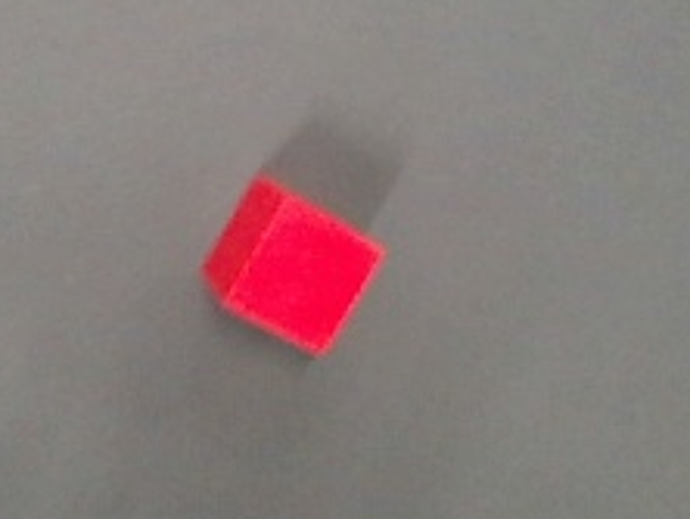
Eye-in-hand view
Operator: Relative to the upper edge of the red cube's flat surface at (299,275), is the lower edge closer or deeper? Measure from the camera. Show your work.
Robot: Normal (right, down, forward): [0.23, 0.18, -0.96]
Result: Deeper
